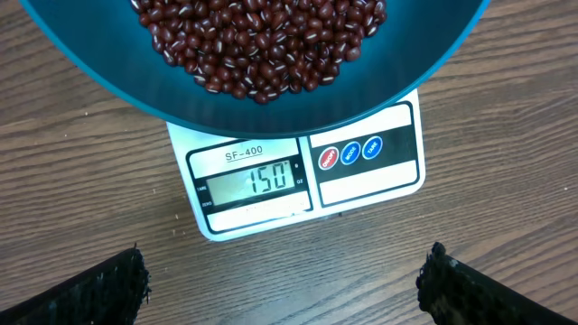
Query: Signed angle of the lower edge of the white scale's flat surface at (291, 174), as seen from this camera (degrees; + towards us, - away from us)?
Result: -15
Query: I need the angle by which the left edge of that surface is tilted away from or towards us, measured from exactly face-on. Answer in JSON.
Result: {"direction": "towards", "degrees": 6}
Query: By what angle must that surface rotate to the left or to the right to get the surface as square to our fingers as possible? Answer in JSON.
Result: {"turn": "left", "degrees": 6}
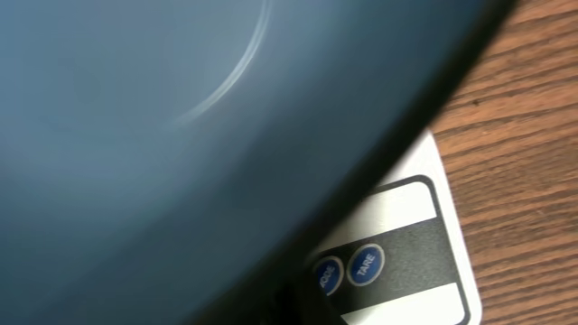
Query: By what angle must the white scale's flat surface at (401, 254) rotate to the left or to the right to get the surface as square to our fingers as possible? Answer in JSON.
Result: {"turn": "right", "degrees": 2}
